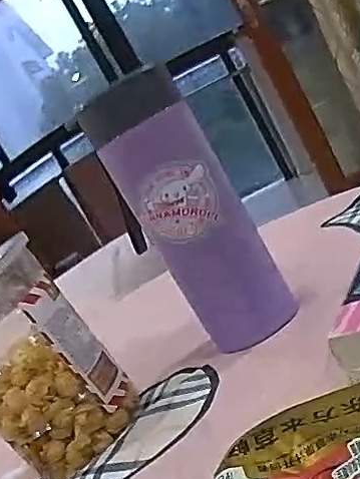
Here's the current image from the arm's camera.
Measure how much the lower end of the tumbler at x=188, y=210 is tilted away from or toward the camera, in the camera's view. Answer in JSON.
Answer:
{"direction": "away", "degrees": 6}
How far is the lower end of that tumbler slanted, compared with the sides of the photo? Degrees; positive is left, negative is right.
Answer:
-31
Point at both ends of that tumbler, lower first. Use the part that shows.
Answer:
x=267, y=338 and x=111, y=84
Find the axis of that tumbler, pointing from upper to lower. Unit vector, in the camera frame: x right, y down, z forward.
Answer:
x=0.53, y=0.84, z=0.13
